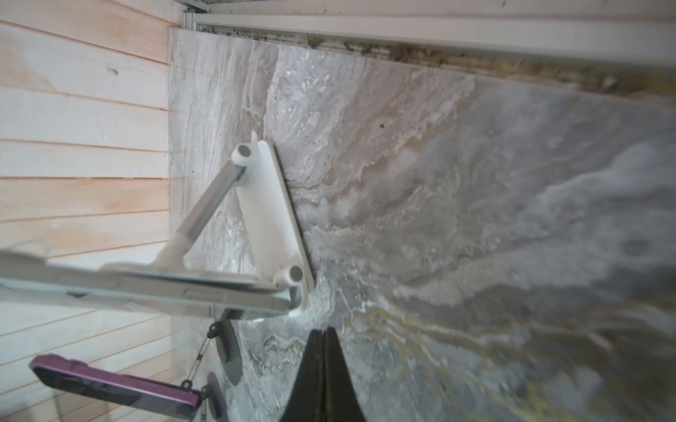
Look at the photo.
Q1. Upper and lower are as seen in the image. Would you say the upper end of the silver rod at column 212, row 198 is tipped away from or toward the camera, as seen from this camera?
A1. away

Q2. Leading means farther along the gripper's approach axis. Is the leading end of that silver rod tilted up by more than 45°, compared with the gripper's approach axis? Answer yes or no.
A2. no

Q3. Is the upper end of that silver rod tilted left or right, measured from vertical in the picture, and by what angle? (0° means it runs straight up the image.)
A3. right by 34°

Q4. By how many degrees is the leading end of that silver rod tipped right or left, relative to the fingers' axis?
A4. right by 18°

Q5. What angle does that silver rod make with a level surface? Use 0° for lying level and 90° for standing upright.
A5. 42°

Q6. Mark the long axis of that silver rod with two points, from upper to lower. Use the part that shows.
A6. column 236, row 161 and column 185, row 237

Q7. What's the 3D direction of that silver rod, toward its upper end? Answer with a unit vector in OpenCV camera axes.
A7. x=0.23, y=-0.78, z=0.59

